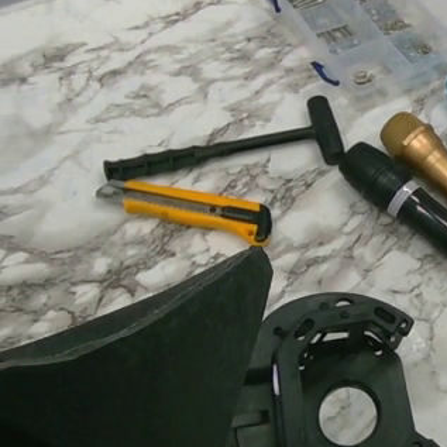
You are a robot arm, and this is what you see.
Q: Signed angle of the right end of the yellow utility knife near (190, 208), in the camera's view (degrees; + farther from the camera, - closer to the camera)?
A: -21
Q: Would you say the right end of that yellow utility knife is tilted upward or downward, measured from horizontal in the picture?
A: down
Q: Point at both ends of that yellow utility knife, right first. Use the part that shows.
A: (272, 225) and (98, 187)
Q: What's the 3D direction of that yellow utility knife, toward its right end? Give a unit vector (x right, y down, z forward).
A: x=0.93, y=0.22, z=-0.30
